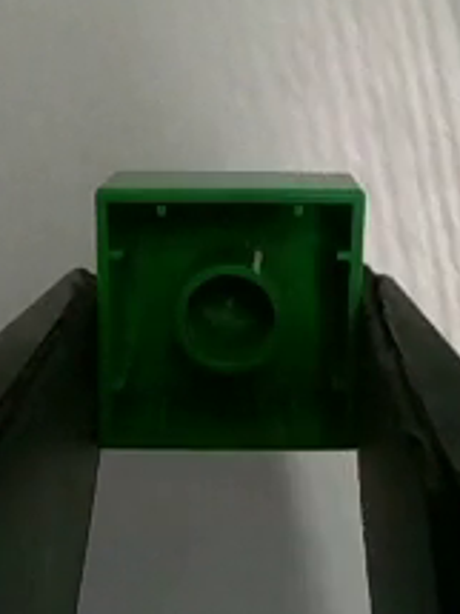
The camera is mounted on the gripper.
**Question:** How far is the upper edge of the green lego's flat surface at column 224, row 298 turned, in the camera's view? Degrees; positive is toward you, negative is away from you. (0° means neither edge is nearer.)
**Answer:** 6

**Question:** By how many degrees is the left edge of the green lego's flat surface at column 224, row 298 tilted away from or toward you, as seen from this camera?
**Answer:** 2° toward

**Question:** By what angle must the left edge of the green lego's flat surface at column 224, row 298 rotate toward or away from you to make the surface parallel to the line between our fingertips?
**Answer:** Turn it 5° away from me

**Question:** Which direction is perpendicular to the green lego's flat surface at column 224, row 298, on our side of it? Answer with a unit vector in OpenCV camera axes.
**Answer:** (0.04, 0.10, -0.99)

